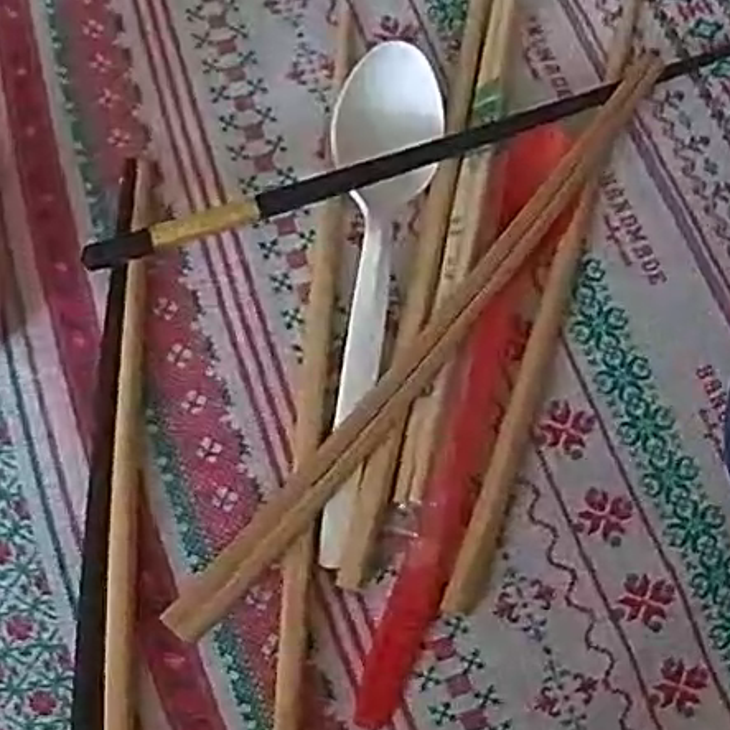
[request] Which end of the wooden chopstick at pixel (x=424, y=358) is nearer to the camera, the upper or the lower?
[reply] Lower.
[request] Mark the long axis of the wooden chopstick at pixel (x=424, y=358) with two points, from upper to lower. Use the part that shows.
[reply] (x=657, y=66) and (x=174, y=633)
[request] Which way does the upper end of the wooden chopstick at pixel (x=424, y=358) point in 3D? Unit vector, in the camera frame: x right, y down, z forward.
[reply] x=0.63, y=-0.72, z=0.28
